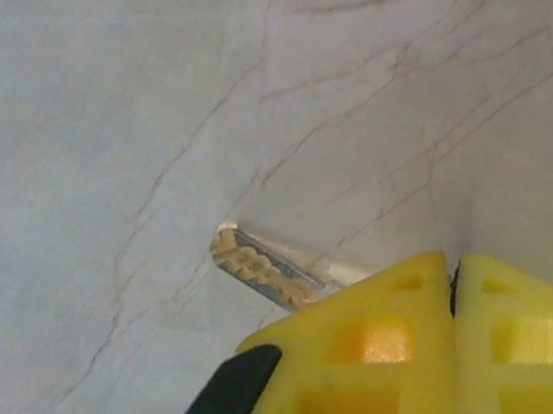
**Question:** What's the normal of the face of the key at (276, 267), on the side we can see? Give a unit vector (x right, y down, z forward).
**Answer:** (-0.41, 0.44, -0.80)

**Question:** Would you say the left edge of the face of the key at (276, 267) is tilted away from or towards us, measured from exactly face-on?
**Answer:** Away from us.

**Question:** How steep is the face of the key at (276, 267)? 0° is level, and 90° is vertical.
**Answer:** 1 deg.

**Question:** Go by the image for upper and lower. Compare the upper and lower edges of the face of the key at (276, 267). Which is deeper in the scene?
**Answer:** The lower edge.

